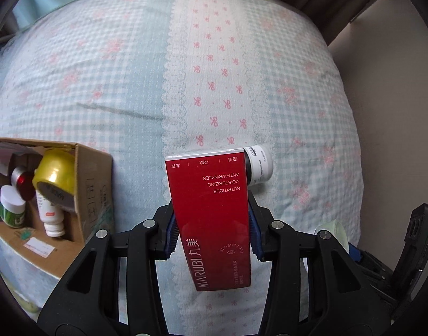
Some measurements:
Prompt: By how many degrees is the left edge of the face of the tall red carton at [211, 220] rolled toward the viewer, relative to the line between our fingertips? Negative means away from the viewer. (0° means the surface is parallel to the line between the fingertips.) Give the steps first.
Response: Normal (right, down, forward): (0.02, 0.16, -0.99)
Line between the fingertips: (1.00, 0.01, 0.01)
Result: 0

